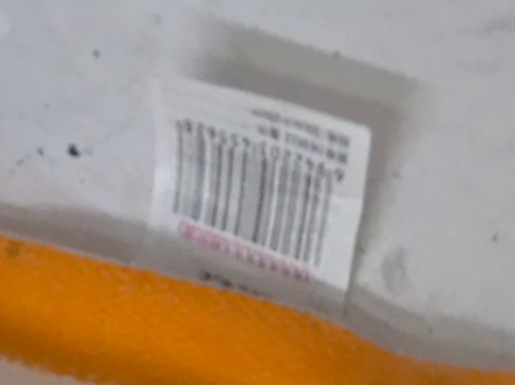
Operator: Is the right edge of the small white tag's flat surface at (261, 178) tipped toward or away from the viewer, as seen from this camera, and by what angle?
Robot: Toward the viewer by 22 degrees.
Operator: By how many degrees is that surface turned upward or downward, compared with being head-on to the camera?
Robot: Upward by 6 degrees.
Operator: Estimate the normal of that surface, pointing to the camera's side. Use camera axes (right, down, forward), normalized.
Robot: x=-0.38, y=-0.08, z=-0.92
